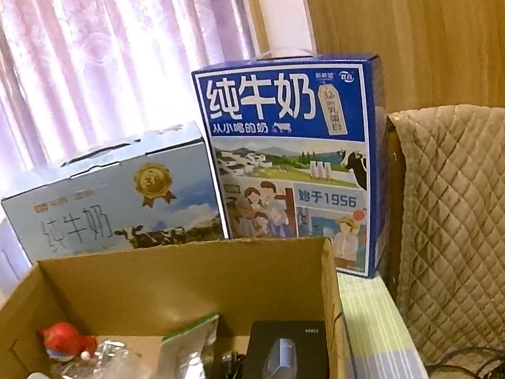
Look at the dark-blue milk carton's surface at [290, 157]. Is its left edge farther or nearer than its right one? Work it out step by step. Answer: Normal (right, down, forward): [-0.46, 0.40, -0.79]
Result: farther
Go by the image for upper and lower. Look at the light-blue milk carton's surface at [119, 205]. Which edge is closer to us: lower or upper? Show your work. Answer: Normal (right, down, forward): [0.21, 0.37, -0.91]
Result: upper
